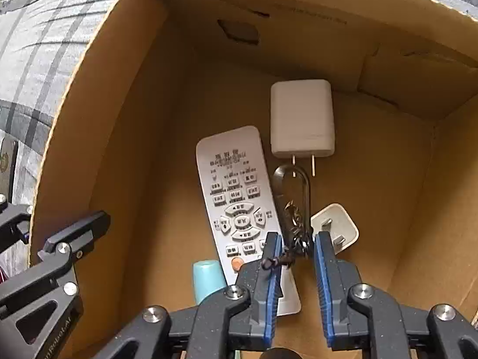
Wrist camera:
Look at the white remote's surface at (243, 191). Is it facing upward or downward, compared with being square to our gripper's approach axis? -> upward
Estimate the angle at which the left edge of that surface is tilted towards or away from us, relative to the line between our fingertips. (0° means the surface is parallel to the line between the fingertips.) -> 3° away from us
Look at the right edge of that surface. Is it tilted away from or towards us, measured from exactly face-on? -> towards us
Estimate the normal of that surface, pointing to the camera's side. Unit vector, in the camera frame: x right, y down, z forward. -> [-0.26, -0.02, -0.96]
